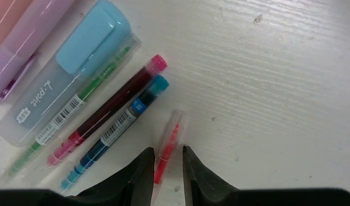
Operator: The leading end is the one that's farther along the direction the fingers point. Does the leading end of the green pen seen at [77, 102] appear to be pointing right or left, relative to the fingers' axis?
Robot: right
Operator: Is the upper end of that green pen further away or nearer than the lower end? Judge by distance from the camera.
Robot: nearer
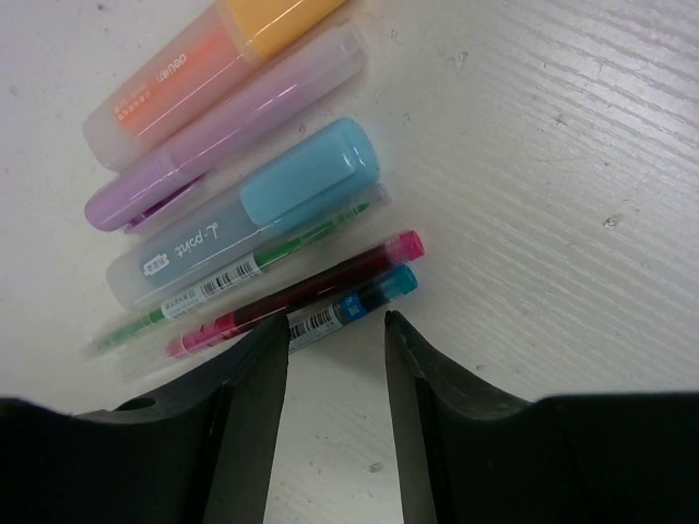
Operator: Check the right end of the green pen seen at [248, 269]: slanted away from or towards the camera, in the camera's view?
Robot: towards
